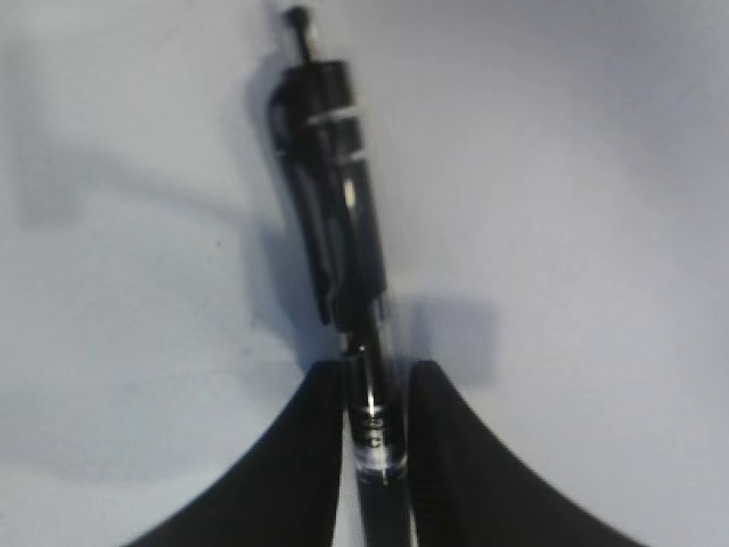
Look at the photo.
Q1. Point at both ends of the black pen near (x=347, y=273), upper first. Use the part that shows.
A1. (x=295, y=7) and (x=399, y=546)

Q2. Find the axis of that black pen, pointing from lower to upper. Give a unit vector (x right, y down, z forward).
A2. x=-0.18, y=-0.95, z=-0.26

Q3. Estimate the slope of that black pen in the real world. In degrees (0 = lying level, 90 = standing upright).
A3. 6°.

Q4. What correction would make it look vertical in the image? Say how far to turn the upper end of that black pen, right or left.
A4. Turn it 11° right.

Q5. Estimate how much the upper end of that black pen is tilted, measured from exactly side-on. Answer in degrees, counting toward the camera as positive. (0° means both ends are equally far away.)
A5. 18

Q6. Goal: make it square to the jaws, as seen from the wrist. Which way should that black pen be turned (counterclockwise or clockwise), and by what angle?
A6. Turn it 11° clockwise.

